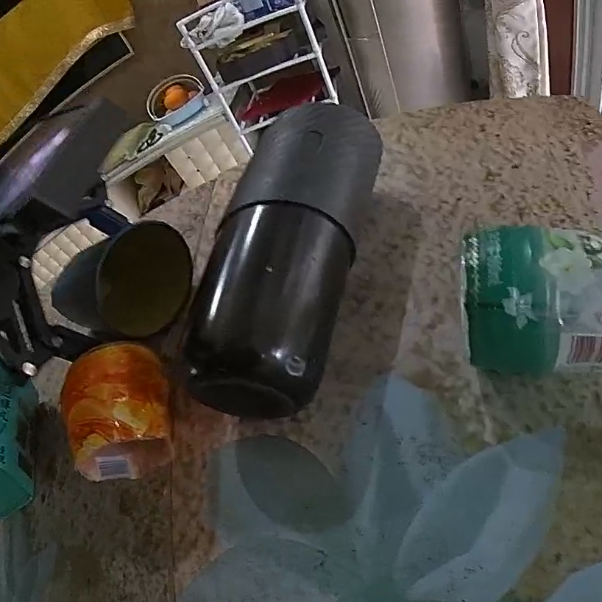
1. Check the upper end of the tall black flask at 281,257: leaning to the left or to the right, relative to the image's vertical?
To the right
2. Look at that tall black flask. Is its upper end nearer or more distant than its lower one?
More distant
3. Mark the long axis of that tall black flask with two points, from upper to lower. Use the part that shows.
339,106 and 241,416
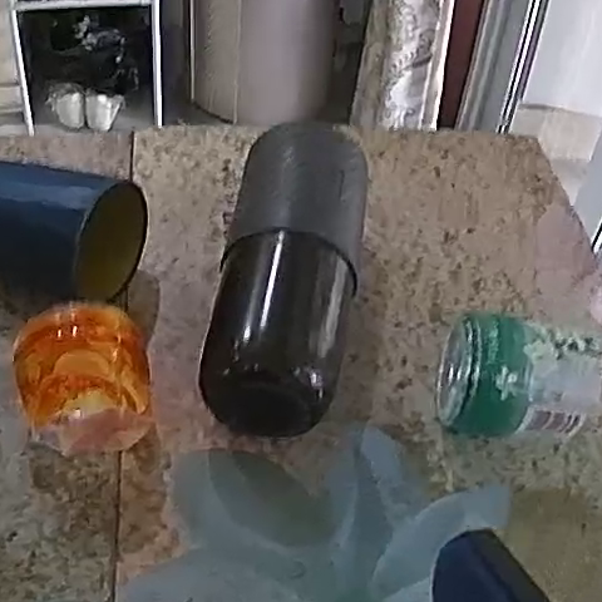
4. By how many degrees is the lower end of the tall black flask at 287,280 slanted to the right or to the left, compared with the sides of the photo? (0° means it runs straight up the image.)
To the left by 8°
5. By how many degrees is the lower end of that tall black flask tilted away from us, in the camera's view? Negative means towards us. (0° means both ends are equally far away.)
-36
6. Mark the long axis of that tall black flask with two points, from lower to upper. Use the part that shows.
262,439 and 308,120
